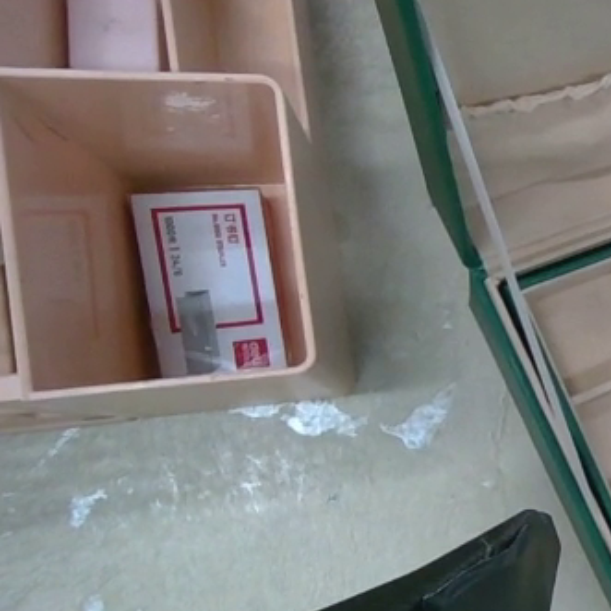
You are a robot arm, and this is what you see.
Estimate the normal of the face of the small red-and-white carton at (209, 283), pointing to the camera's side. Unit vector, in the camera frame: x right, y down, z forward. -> [-0.13, -0.18, -0.97]
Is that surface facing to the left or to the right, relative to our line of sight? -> Left.
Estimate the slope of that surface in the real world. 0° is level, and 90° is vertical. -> 2°.
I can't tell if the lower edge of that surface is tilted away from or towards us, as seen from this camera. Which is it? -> Towards.
